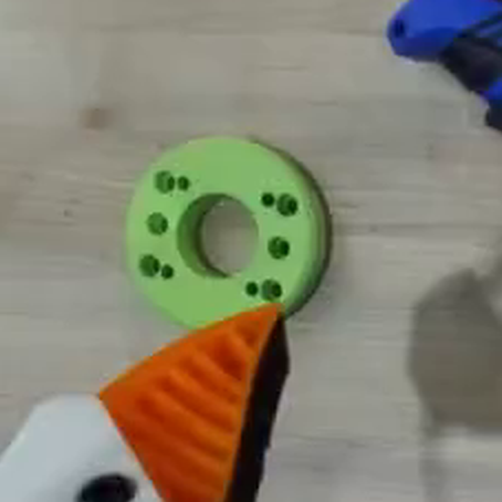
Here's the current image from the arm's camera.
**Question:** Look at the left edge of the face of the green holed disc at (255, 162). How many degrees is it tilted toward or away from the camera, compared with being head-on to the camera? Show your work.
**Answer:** Normal (right, down, forward): (-0.38, -0.02, -0.93)
Result: 22° away from the camera

